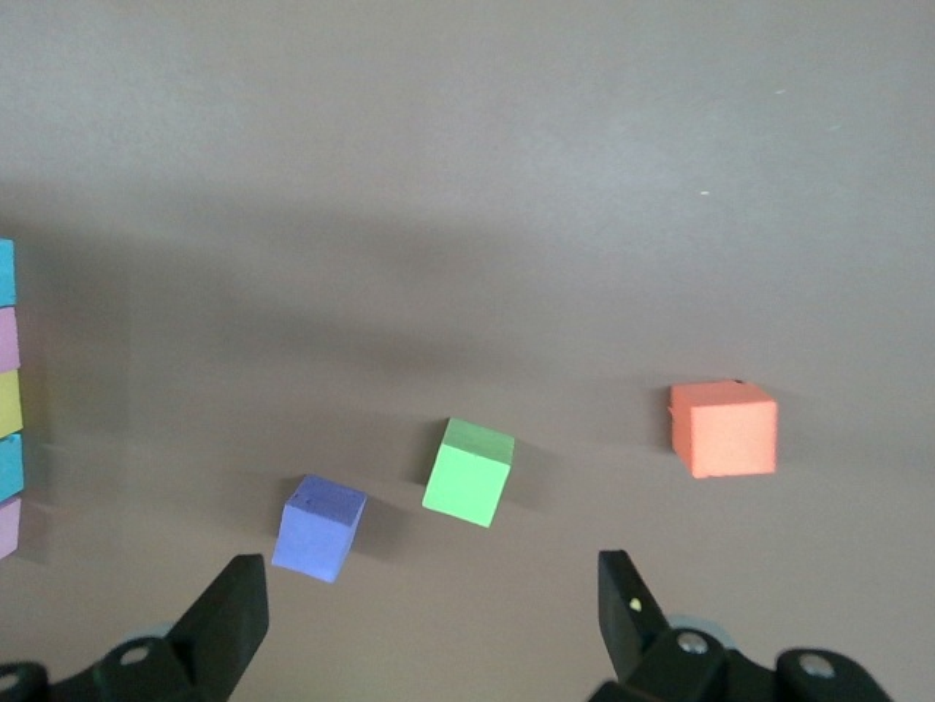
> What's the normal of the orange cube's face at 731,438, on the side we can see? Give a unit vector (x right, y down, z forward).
[-0.10, 0.25, -0.96]
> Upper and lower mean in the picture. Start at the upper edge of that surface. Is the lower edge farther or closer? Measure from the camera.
Farther
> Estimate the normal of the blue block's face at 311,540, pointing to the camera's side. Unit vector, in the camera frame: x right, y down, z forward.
[-0.06, 0.26, -0.96]
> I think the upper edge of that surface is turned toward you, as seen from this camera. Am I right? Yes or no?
Yes
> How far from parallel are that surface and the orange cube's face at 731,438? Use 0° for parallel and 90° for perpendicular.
3°
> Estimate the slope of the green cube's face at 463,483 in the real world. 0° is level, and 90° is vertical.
1°
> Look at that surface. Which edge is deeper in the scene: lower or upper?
Lower
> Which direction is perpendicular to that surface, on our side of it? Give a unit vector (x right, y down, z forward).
[-0.08, 0.25, -0.97]
